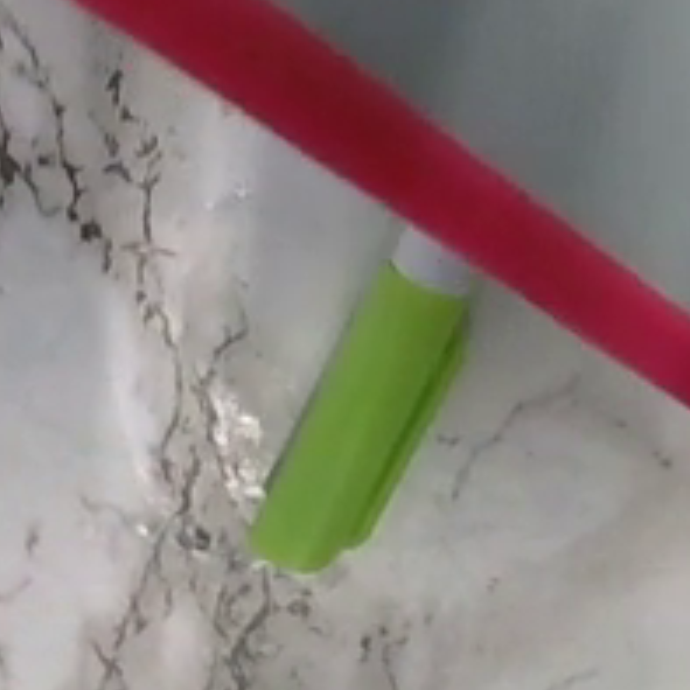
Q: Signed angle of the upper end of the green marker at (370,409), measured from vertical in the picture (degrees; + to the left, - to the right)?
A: -25
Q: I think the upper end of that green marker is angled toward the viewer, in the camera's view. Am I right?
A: Yes
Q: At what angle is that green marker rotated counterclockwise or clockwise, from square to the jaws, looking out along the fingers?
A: CW by 26°
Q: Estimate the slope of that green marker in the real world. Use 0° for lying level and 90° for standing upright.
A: 0°
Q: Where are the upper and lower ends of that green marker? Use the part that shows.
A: (447,246) and (293,574)
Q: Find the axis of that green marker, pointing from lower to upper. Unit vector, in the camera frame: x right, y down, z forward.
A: (0.38, -0.85, -0.37)
